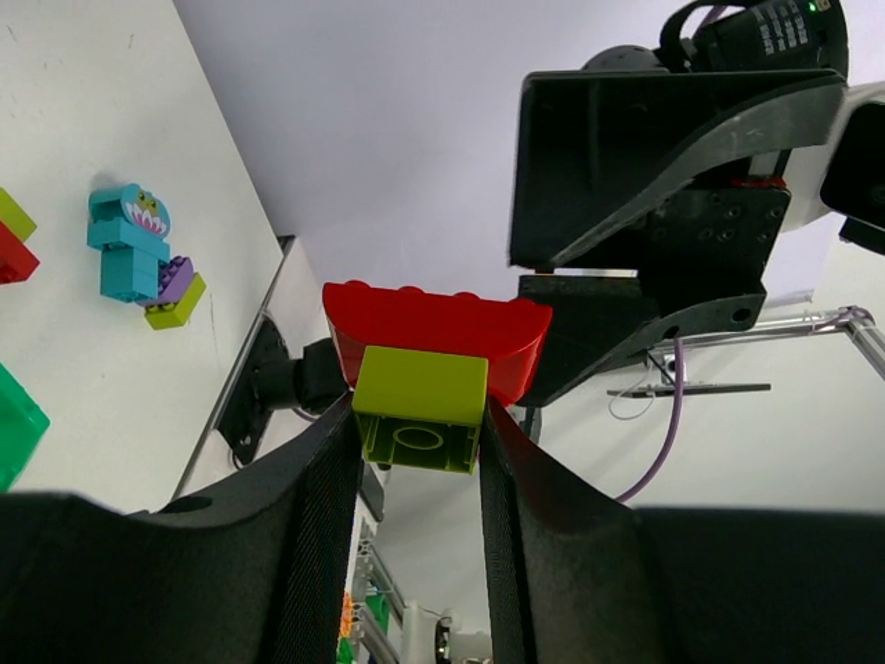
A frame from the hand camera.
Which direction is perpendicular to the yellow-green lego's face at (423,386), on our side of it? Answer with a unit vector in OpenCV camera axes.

(0.01, -0.54, -0.84)

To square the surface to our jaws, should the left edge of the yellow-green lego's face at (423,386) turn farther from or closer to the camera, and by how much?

turn it farther from the camera by 1°

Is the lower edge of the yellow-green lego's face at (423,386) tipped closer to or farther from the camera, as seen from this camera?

closer to the camera

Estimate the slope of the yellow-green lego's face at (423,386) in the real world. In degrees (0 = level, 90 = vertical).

78°

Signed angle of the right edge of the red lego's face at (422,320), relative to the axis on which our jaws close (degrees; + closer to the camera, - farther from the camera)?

0

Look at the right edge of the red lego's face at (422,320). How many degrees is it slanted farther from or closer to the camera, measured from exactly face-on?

closer to the camera by 2°

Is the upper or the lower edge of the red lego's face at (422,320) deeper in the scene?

the upper edge

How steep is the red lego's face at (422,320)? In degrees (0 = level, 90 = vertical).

78°

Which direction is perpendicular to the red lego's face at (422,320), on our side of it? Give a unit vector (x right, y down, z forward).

(0.01, -0.51, -0.86)

